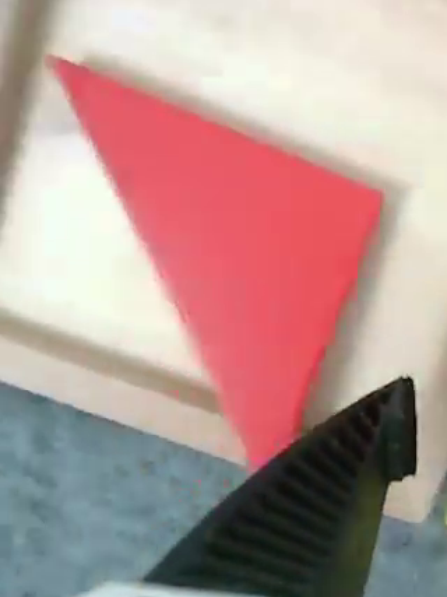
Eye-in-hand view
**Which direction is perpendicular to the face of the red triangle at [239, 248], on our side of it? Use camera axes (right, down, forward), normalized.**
[-0.24, 0.20, -0.95]

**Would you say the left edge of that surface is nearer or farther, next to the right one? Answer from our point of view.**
farther

